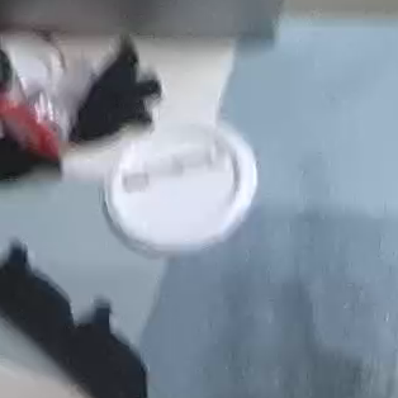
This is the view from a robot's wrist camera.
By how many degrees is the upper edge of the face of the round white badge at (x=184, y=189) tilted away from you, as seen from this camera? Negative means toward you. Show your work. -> Normal (right, down, forward): (-0.25, -0.41, -0.88)
Result: 26
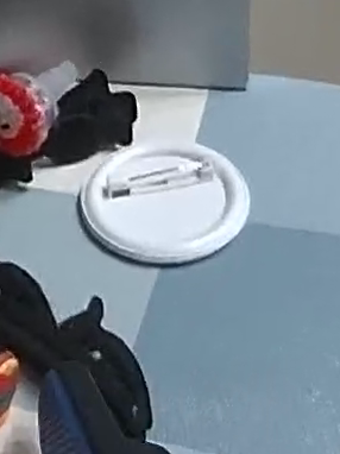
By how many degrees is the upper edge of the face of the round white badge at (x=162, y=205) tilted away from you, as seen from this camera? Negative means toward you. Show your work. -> Normal (right, down, forward): (0.05, -0.70, -0.71)
Result: 46
